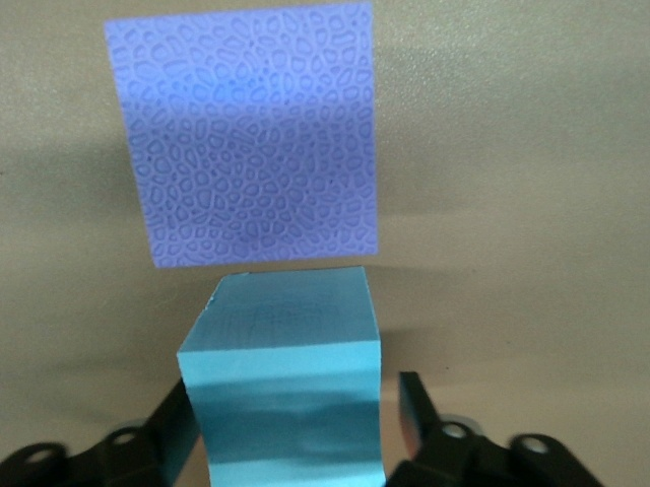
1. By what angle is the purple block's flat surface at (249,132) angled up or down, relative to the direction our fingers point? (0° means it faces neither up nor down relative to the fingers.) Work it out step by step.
Normal (right, down, forward): [-0.01, 0.33, -0.95]
Fingers: [0.00, -0.11, 0.99]
Result: Down by 13 deg.
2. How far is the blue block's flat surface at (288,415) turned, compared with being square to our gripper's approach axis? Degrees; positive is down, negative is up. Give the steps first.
Normal (right, down, forward): [-0.01, 0.30, -0.95]
Fingers: [0.00, -0.11, 0.99]
Result: 11
